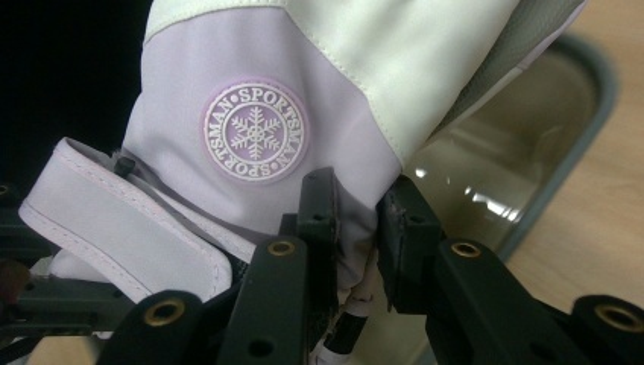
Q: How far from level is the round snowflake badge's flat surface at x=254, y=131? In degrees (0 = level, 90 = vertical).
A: 46 degrees.
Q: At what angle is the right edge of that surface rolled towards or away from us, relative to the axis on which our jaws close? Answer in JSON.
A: {"direction": "away", "degrees": 2}
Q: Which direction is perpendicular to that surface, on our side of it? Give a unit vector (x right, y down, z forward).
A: x=0.05, y=0.28, z=-0.96
